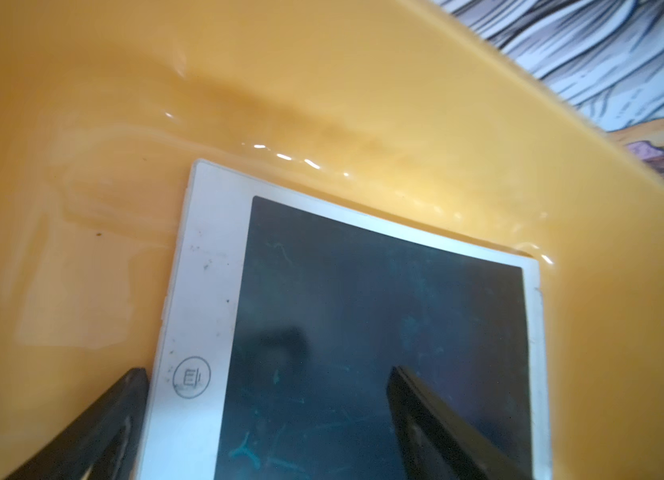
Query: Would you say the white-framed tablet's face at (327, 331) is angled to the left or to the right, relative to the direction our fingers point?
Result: right
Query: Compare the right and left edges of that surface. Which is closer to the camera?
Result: the left edge
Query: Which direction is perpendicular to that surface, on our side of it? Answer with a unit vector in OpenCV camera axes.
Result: x=0.57, y=-0.07, z=-0.82
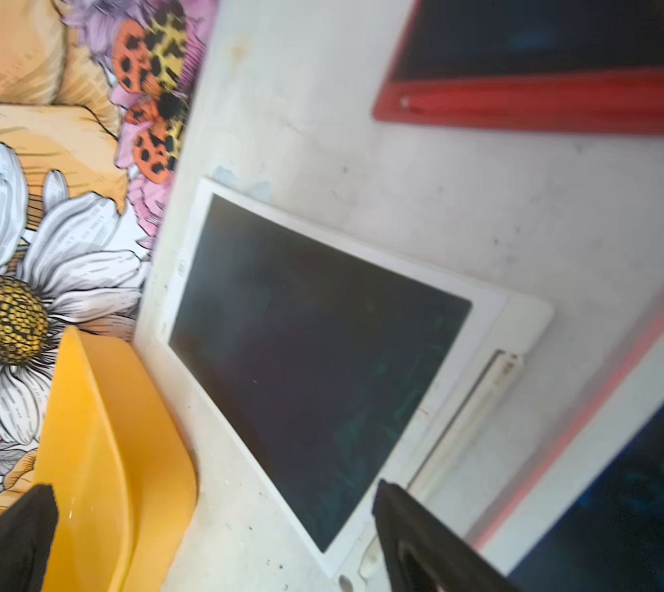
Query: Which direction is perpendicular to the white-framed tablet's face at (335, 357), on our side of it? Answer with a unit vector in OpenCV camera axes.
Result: x=-0.54, y=-0.10, z=-0.84
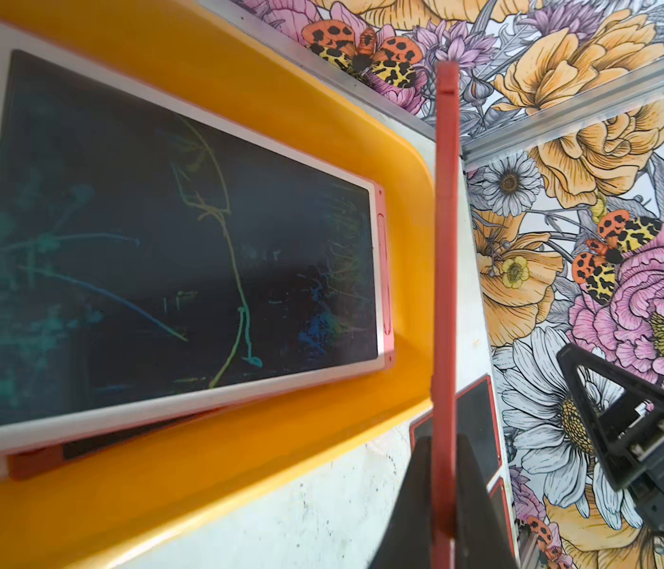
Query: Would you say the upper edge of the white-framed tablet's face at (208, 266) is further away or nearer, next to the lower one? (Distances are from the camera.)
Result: further away
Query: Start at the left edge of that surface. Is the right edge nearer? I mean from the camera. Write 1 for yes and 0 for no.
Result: 0
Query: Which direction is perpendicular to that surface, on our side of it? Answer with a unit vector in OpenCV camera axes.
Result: x=0.59, y=-0.14, z=-0.79
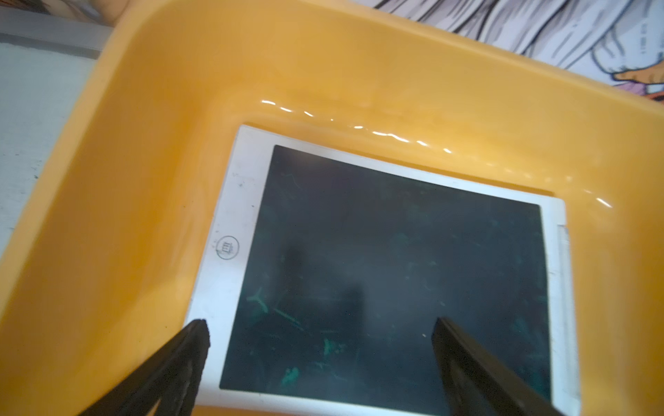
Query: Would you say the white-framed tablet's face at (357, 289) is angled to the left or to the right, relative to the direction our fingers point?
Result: right
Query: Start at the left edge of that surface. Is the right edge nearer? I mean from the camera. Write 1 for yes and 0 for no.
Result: 0
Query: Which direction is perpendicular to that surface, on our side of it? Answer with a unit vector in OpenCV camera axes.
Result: x=0.17, y=-0.16, z=-0.97
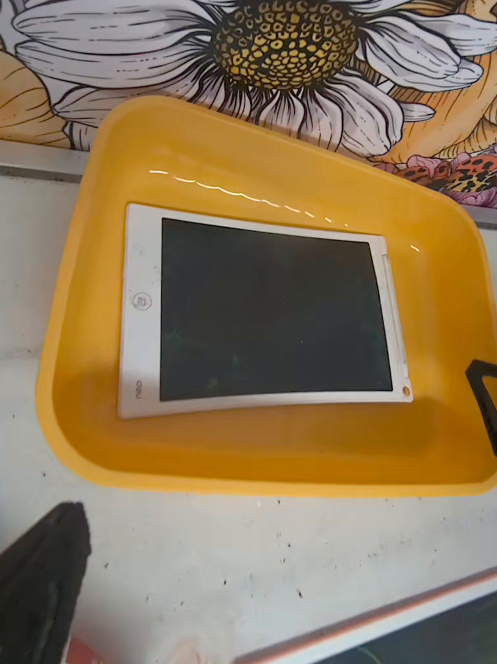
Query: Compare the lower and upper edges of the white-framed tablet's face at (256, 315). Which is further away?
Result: the upper edge
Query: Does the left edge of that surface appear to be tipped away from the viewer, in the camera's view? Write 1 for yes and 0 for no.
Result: 0
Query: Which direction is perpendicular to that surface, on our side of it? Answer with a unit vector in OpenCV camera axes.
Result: x=0.29, y=-0.27, z=-0.92
